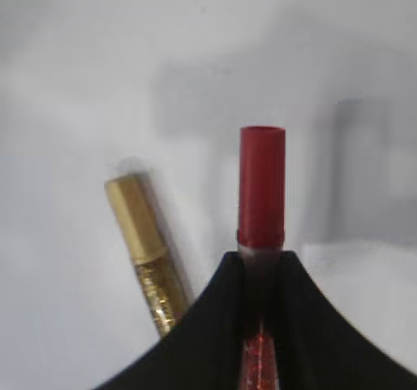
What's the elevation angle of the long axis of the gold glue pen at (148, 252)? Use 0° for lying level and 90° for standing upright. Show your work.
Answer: Ends: upper (119, 177); lower (178, 329)
Axis, lower to upper (right, down, forward): x=-0.33, y=-0.93, z=-0.15
Up: x=-0.40, y=0.31, z=-0.86
Result: 2°
